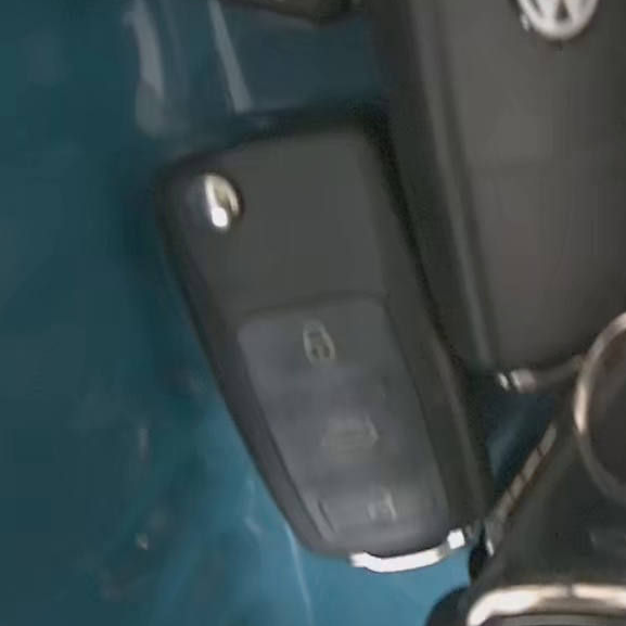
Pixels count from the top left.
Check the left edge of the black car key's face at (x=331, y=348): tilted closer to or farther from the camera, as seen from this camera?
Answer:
farther
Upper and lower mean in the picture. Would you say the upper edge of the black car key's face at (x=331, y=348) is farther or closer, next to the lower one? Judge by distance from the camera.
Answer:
closer
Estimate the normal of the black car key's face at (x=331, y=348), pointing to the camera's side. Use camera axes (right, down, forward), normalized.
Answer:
(-0.24, 0.39, -0.89)
